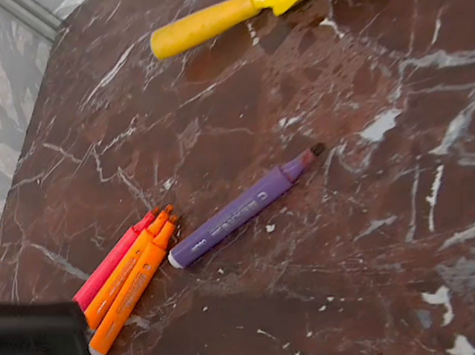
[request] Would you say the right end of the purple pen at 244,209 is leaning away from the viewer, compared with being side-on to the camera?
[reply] nope
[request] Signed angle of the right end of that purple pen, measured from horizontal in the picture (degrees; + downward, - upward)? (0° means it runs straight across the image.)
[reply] -38
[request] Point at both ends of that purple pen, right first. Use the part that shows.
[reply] 324,146 and 172,265
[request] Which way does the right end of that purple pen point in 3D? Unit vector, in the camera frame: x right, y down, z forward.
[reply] [0.74, -0.59, -0.32]
